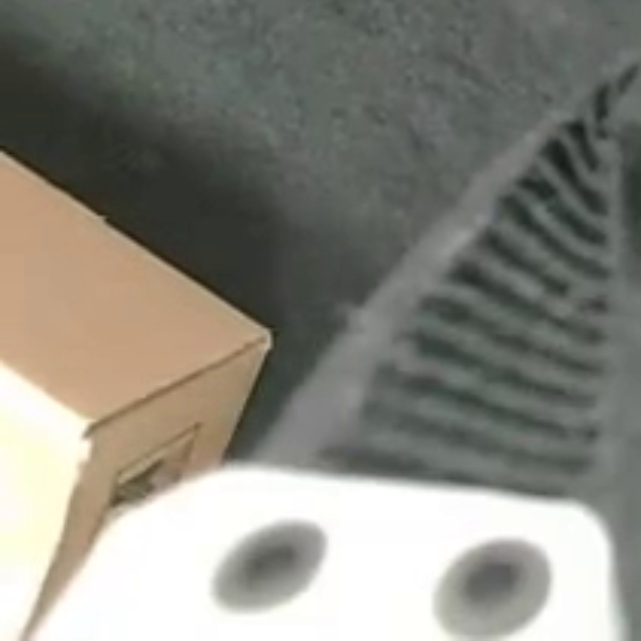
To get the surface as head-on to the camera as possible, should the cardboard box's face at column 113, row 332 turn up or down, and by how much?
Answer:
Turn it 56 deg down
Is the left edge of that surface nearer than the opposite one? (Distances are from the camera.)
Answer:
Yes
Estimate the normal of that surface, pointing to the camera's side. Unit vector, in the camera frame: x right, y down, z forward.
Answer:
(0.29, -0.81, -0.51)
